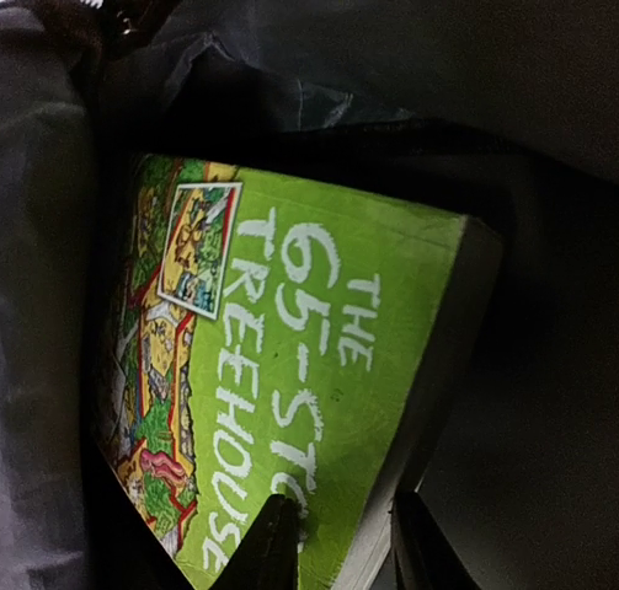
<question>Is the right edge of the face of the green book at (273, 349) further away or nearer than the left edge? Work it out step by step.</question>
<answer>Normal (right, down, forward): x=-0.67, y=-0.08, z=-0.74
Result: Nearer</answer>
